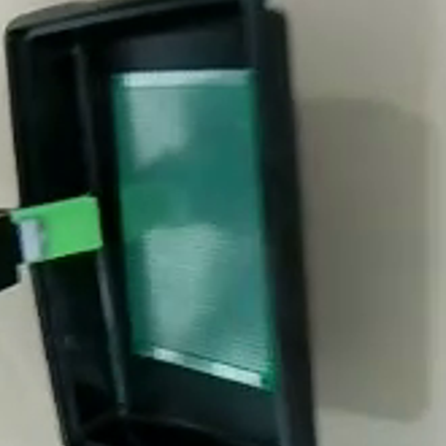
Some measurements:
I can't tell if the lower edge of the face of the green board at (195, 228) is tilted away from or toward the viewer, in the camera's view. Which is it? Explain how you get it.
Normal (right, down, forward): x=-0.69, y=0.19, z=-0.70
Result: Away from the viewer

